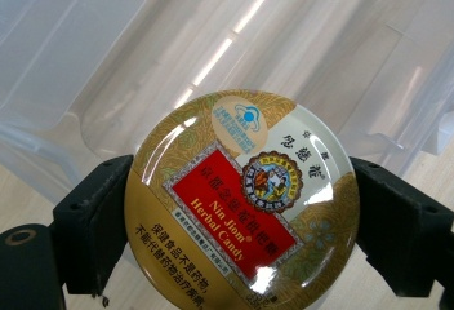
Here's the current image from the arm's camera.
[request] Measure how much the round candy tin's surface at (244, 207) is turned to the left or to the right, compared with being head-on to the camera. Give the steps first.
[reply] Normal (right, down, forward): x=0.04, y=-0.04, z=-1.00
Result: 6° right
